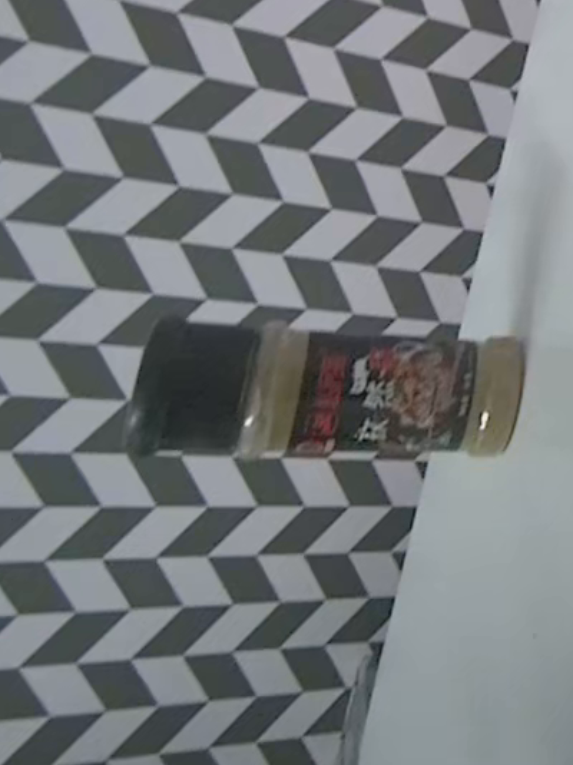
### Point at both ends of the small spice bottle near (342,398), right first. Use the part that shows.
(520,406) and (131,390)

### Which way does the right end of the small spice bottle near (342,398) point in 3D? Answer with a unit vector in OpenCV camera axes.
x=0.99, y=0.13, z=-0.07

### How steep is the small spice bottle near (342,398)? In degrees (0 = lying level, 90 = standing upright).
81°

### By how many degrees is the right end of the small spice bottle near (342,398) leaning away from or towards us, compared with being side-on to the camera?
towards by 2°

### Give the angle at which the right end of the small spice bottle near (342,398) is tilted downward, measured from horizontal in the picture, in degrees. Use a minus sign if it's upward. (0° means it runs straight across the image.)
2

